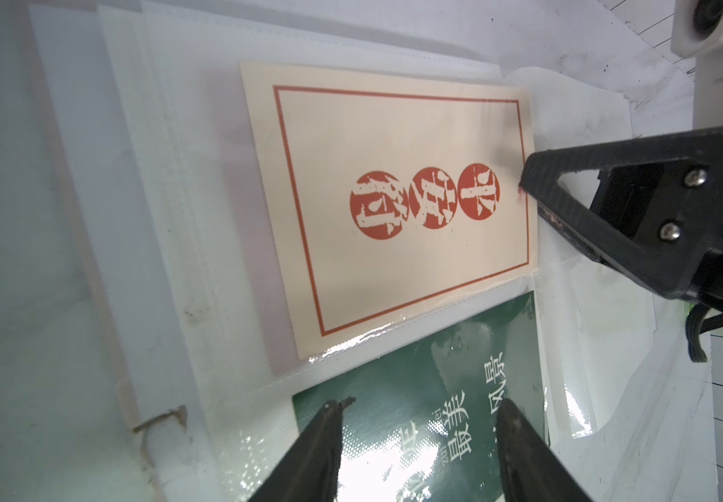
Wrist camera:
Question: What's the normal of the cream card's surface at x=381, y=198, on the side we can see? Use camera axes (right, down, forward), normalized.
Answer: [0.34, 0.00, -0.94]

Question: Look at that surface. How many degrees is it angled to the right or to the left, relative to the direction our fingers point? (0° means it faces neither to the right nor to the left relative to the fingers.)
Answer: 32 degrees to the right

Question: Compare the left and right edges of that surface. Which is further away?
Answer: the right edge

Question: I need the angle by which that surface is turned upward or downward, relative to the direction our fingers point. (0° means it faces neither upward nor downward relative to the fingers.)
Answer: 26 degrees upward

